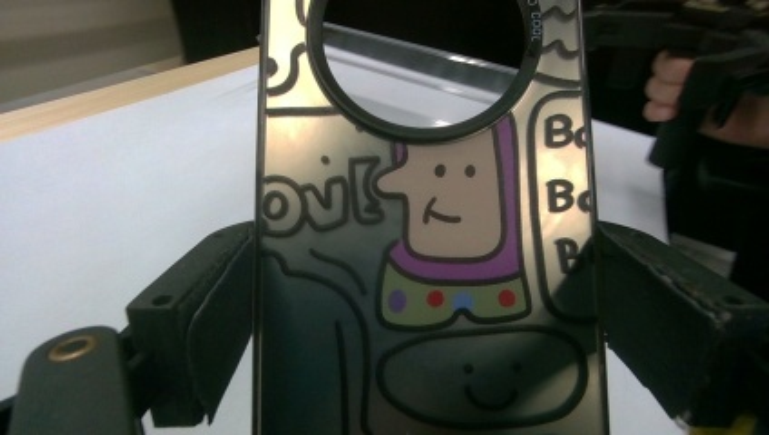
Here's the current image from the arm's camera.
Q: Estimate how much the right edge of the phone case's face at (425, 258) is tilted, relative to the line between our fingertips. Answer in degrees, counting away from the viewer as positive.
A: 1
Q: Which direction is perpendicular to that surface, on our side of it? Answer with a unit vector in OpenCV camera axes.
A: [0.01, -0.08, -1.00]
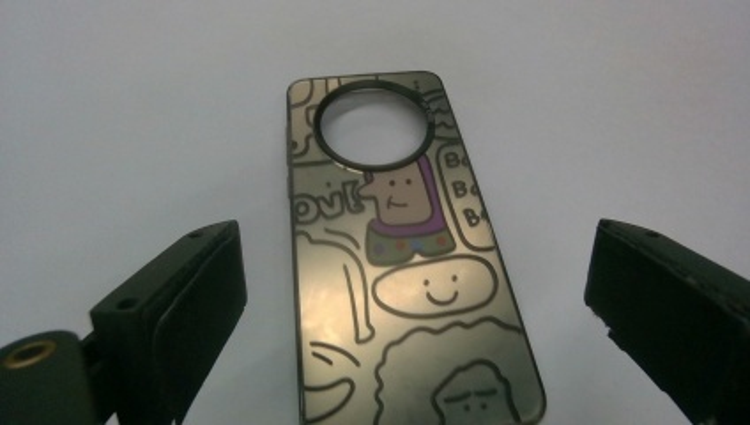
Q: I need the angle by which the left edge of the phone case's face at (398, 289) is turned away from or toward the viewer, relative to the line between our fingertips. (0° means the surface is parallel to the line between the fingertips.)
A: 2° toward the viewer
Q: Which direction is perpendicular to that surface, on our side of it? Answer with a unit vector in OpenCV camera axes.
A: [0.03, -0.50, -0.87]
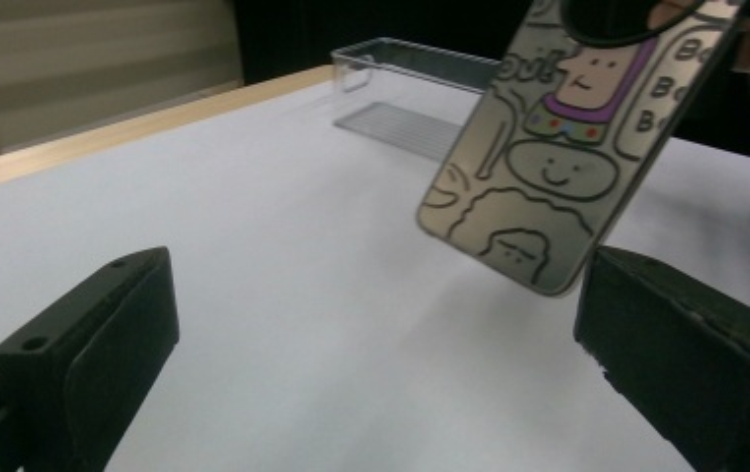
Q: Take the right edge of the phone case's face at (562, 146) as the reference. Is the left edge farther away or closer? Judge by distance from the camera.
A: farther away
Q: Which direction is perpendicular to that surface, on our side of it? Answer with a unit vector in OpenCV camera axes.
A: [-0.56, -0.24, -0.80]
